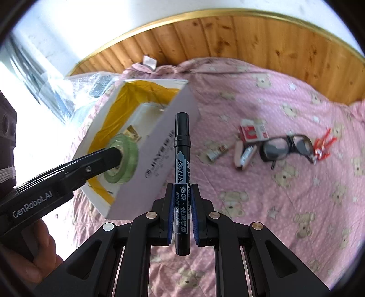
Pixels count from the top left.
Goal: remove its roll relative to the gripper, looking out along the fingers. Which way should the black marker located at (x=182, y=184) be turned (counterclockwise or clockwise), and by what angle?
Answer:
Turn it 1 degree clockwise
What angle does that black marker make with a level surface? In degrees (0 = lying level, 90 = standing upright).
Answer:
9 degrees
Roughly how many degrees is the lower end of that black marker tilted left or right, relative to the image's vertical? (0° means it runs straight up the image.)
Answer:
0 degrees
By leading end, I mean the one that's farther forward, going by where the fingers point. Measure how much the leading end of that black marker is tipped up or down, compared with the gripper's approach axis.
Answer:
57 degrees up
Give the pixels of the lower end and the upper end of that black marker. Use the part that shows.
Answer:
(x=182, y=255) and (x=181, y=112)
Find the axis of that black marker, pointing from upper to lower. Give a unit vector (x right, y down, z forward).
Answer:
(0.01, 0.95, -0.32)
